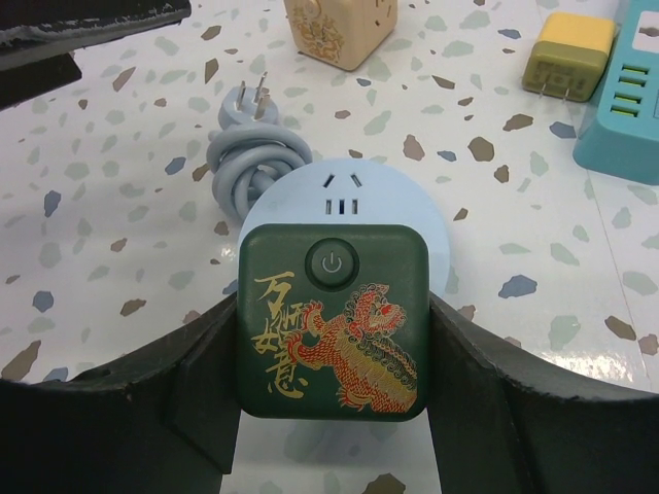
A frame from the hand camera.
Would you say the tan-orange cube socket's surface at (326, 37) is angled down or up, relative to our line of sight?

down

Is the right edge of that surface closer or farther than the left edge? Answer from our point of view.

closer

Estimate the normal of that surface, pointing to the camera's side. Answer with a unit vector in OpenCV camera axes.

(-0.58, 0.77, -0.27)

